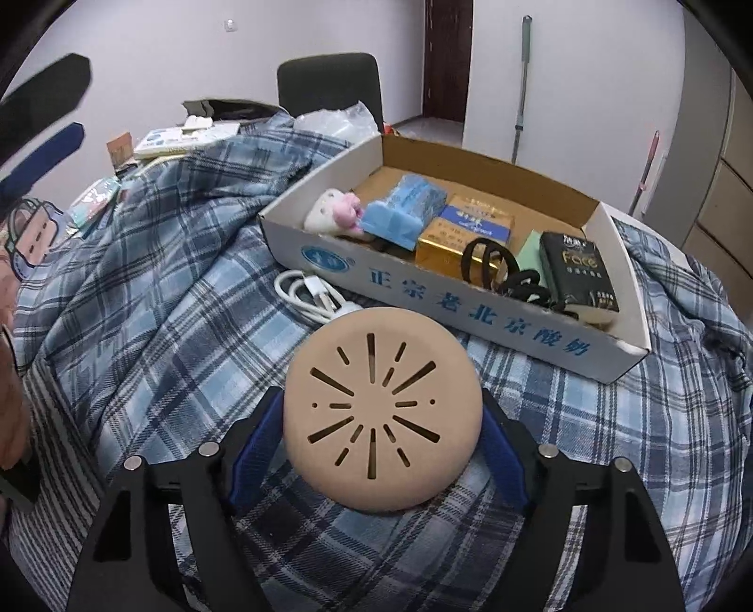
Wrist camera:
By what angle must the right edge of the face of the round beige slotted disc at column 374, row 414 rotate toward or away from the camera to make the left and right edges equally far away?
turn it 6° away from the camera
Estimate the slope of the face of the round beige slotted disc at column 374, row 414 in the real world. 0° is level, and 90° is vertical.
13°
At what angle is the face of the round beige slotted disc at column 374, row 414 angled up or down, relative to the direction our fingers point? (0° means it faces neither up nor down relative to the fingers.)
42° up
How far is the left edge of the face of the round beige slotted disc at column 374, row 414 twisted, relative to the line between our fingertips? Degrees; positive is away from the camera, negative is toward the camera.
6
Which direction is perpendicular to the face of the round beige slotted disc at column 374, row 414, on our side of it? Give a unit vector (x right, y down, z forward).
(-0.10, -0.48, -0.87)
